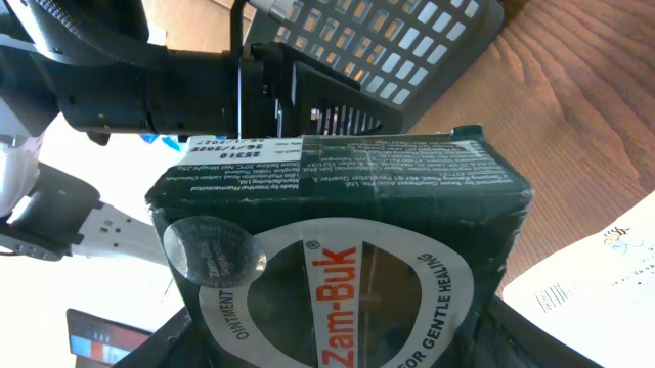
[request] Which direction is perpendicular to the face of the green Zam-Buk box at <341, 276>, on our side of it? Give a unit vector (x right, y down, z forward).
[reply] [0.01, 0.50, -0.87]
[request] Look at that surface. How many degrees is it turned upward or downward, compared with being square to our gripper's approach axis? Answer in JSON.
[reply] {"direction": "down", "degrees": 5}
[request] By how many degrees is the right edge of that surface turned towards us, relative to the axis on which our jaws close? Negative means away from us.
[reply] 0
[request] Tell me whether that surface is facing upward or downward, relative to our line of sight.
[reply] Down.
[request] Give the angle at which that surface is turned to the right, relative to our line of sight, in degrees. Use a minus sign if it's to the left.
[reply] 3
